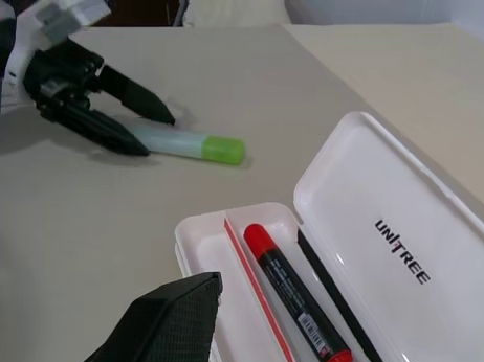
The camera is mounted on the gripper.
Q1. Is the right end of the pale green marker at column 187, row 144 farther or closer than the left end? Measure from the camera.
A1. Closer.

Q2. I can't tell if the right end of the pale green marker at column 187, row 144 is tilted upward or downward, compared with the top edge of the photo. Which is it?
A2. Down.

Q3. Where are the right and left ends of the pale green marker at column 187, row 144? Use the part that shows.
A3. column 244, row 154 and column 125, row 133

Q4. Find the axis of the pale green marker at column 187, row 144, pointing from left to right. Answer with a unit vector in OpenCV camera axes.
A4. (0.96, 0.16, -0.23)

